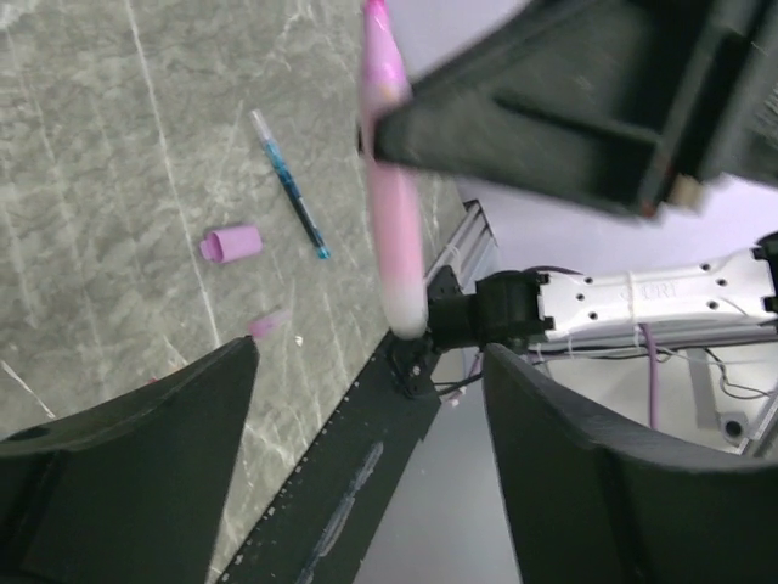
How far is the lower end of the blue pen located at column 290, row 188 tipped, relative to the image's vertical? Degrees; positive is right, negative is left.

26

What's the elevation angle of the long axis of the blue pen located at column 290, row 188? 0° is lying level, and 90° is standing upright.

1 degree

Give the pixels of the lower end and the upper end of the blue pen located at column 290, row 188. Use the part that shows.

column 325, row 259 and column 252, row 110

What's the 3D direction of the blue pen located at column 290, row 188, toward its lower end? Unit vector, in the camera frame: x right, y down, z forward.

(0.40, 0.87, 0.28)

